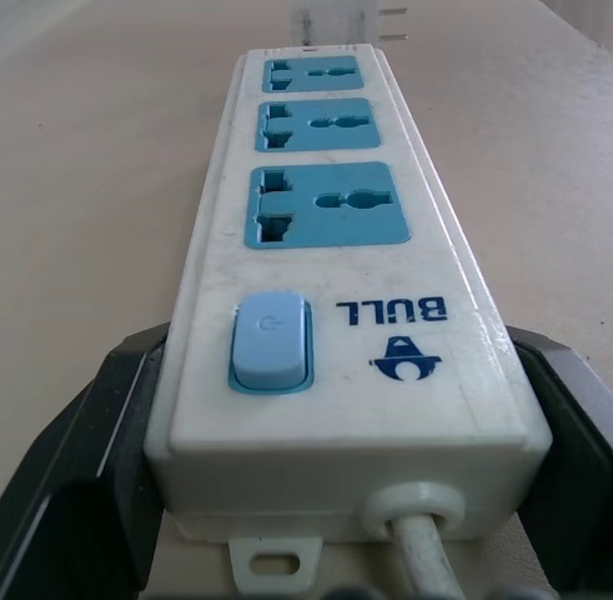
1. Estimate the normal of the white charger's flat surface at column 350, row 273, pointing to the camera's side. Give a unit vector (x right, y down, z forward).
[-0.01, -0.72, -0.69]
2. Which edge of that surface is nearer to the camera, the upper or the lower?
the lower edge
